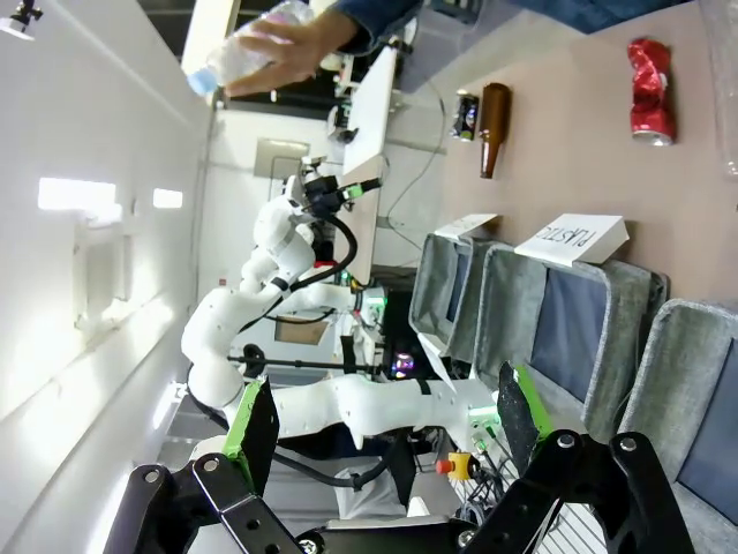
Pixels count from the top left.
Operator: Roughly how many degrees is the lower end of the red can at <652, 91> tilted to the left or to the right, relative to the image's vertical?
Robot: 2° right
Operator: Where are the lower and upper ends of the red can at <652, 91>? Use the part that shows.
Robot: <652, 145> and <648, 38>
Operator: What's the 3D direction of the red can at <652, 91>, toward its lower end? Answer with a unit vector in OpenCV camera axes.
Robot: x=-0.16, y=0.99, z=0.05
